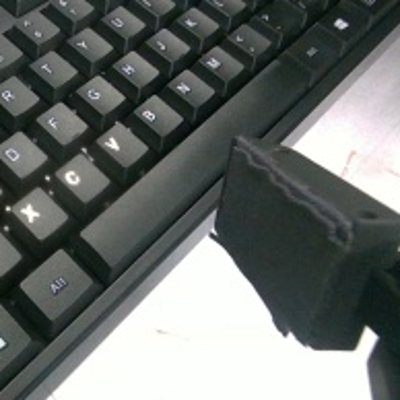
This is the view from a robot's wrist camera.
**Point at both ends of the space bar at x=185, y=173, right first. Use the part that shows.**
x=299, y=65 and x=88, y=265

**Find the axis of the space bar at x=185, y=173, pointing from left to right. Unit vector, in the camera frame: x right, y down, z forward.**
(0.56, -0.59, 0.58)

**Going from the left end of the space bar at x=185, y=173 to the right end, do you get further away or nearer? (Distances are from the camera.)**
further away

